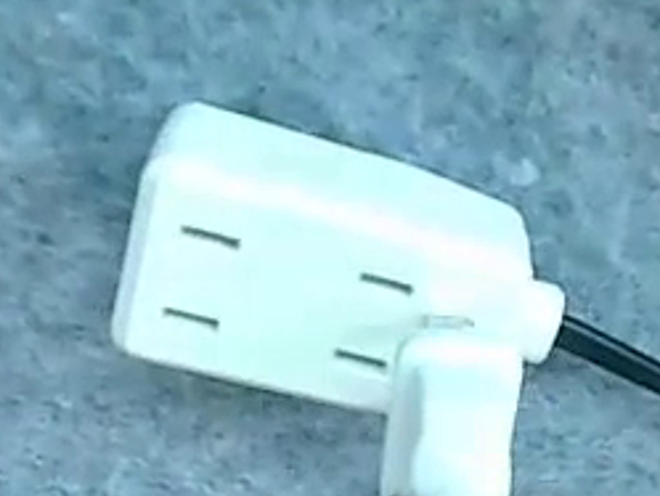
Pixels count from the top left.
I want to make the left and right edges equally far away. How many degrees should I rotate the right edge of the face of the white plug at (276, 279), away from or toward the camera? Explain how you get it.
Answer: Normal (right, down, forward): (-0.07, 0.43, -0.90)
Result: turn it 7 deg away from the camera
